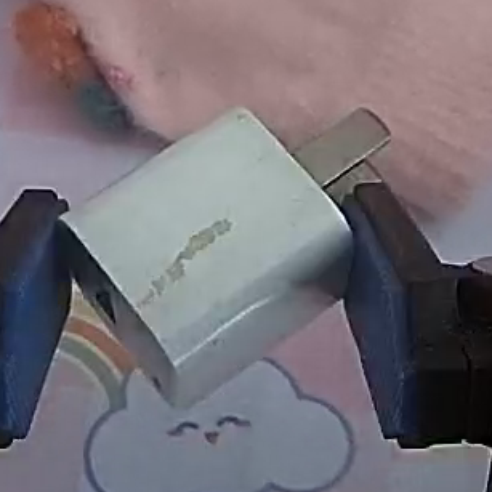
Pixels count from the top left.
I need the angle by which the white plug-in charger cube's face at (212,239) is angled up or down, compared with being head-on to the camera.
Up by 28 degrees
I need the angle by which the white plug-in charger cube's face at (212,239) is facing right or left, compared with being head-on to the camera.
Left by 2 degrees
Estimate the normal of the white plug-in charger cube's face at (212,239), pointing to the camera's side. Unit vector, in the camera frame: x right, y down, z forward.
x=-0.01, y=-0.46, z=-0.89
